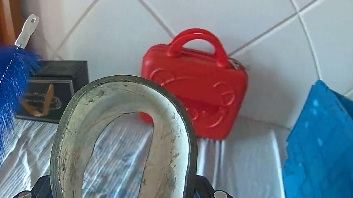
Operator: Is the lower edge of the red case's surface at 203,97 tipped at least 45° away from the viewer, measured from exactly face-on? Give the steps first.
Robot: Normal (right, down, forward): x=-0.14, y=0.49, z=-0.86
Result: no
